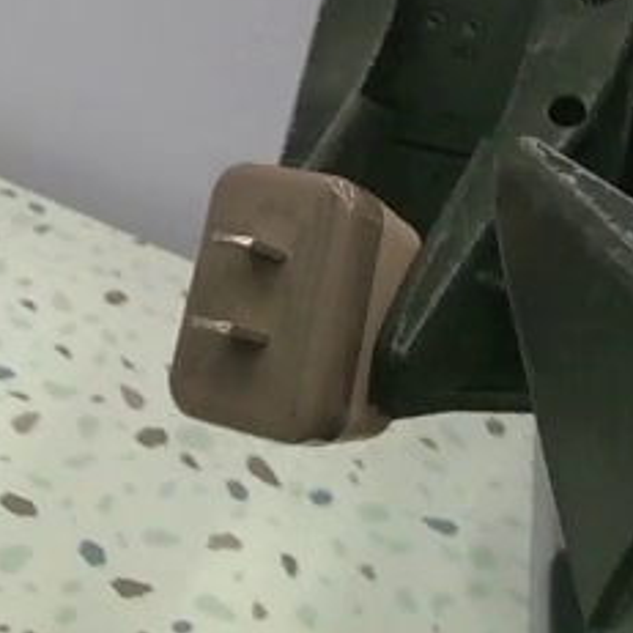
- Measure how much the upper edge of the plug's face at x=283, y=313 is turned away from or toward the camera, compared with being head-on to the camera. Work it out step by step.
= Normal (right, down, forward): [-0.13, -0.02, -0.99]
Result: 1° away.
